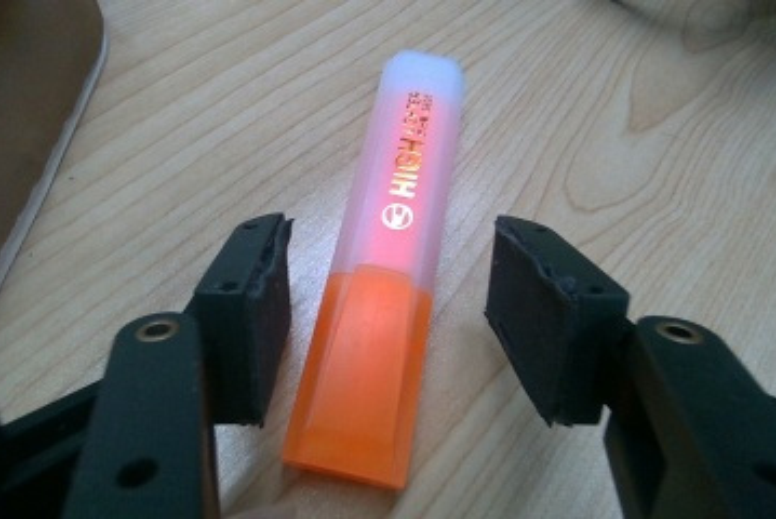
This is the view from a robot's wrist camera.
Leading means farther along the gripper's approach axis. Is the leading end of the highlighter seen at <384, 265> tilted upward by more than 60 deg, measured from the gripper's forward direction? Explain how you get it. Ends: upper <428, 54>; lower <340, 476>
Axis, lower to upper (right, down, forward): (0.17, -0.84, 0.52)
Fingers: (-0.05, -0.30, 0.95)
Result: No
